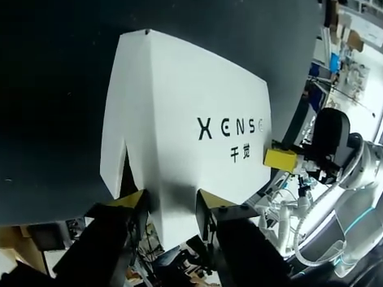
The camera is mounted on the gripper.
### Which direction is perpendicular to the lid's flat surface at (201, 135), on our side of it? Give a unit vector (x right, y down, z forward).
[0.71, 0.07, -0.70]

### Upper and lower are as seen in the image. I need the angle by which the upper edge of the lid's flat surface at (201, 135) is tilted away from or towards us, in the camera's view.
3° towards.

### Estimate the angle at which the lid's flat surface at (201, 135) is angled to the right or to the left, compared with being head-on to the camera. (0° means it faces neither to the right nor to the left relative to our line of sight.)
48° right.

